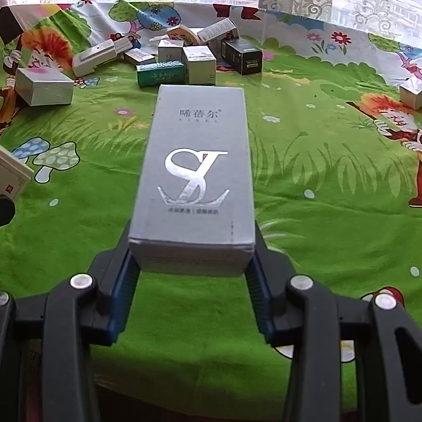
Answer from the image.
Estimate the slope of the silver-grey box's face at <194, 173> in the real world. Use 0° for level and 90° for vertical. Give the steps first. Normal (right, down, forward): x=0.03, y=-0.47, z=-0.88
Up: x=0.03, y=-0.64, z=-0.77
Result: 11°.
